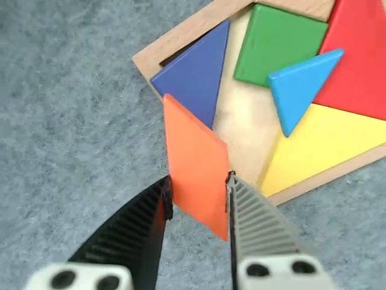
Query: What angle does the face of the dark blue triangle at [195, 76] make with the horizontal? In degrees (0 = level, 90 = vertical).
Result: 9°
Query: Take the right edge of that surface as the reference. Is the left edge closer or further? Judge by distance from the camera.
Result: closer
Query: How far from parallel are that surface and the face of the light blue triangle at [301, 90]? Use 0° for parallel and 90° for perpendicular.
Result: 10°
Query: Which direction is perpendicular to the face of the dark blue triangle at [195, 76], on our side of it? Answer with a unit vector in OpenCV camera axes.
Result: (0.15, 0.37, -0.92)
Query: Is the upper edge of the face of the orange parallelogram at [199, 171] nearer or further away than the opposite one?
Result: nearer
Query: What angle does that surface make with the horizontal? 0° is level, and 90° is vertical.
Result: 16°
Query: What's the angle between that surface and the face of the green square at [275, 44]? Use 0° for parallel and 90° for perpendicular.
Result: 15°
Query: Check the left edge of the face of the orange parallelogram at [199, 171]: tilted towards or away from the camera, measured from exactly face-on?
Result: away from the camera
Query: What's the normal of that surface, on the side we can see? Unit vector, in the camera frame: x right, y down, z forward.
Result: (-0.27, 0.39, -0.88)
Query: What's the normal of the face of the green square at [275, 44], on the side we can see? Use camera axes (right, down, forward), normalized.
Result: (-0.02, 0.43, -0.90)
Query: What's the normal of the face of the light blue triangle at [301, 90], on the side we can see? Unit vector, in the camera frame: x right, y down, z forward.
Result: (0.00, 0.46, -0.89)
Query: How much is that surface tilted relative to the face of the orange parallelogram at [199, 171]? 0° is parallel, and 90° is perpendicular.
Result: 16°
